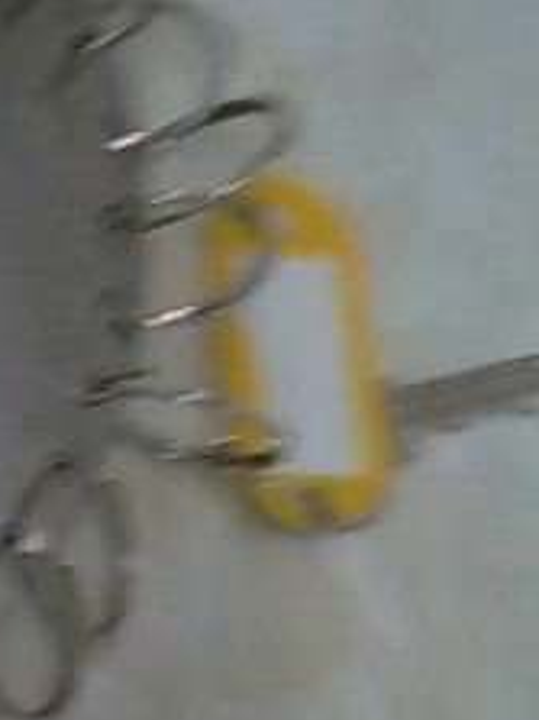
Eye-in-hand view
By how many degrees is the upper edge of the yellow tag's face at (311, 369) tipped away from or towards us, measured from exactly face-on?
Away from us by 17°
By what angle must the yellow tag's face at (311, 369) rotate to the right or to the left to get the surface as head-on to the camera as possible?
Turn it to the left by 41°
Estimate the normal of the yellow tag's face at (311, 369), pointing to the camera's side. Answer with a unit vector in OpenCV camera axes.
[0.61, -0.24, -0.75]
